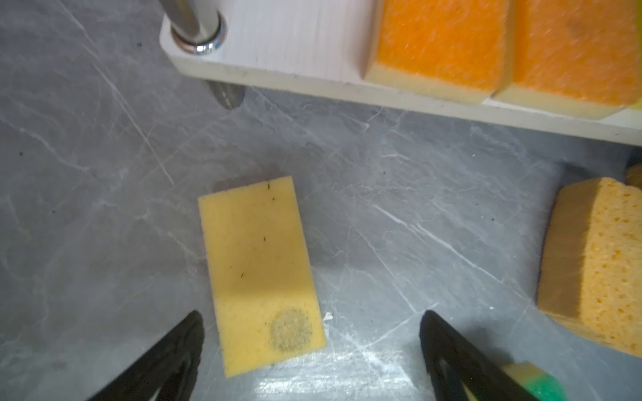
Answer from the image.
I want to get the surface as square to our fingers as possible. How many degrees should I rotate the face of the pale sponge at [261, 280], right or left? turn it left by 5°
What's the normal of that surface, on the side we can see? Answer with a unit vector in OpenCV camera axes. (0.11, -0.12, -0.99)
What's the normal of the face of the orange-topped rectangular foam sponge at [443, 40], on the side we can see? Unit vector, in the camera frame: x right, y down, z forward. (0.11, -0.08, -0.99)
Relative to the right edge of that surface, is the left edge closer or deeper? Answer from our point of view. closer
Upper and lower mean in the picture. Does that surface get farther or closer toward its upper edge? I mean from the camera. farther
